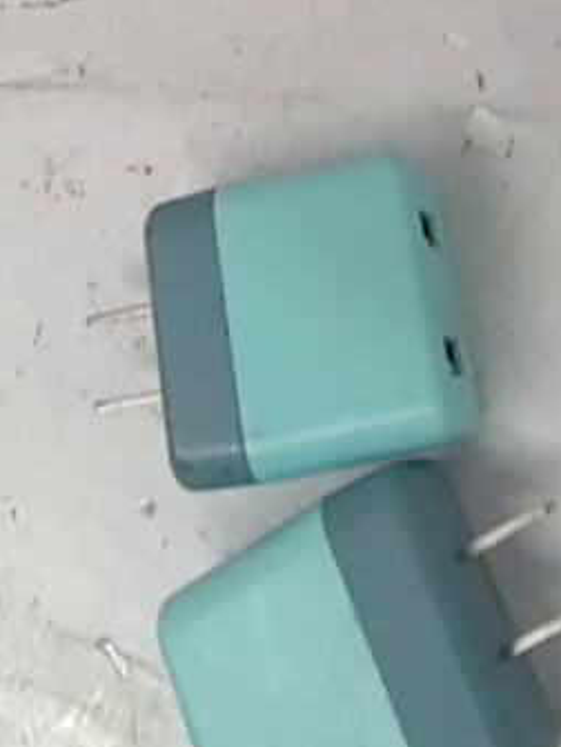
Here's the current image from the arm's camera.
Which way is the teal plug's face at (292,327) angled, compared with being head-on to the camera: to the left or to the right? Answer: Left.
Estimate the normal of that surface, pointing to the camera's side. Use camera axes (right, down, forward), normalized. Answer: [-0.31, -0.01, -0.95]
